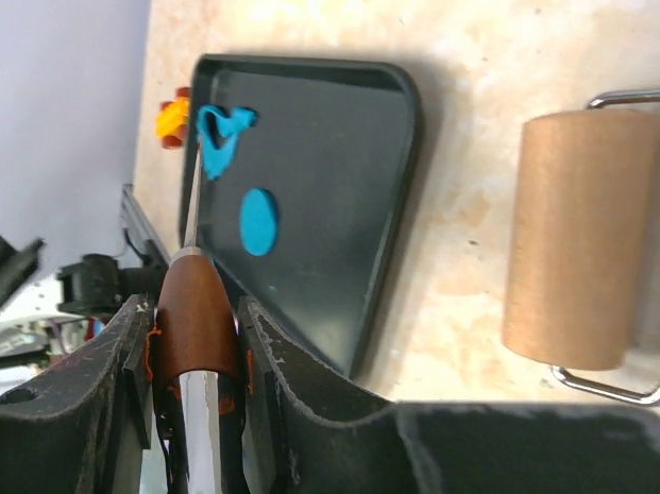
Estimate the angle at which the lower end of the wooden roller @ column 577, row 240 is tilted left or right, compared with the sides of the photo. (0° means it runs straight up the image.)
3° left.
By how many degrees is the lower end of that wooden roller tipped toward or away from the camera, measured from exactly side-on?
6° away from the camera.
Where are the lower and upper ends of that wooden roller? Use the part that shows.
column 571, row 368 and column 584, row 110
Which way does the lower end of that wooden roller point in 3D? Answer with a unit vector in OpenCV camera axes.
x=0.00, y=0.99, z=0.12
